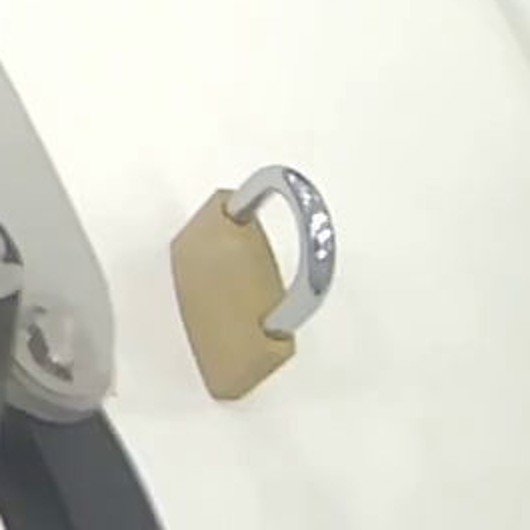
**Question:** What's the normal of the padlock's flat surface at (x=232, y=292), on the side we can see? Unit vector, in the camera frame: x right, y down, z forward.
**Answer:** x=-0.85, y=-0.04, z=-0.53

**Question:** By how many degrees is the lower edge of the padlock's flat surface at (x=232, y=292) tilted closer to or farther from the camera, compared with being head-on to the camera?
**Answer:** closer by 4°

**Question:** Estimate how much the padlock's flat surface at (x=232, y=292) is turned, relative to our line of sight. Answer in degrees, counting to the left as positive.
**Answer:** 59

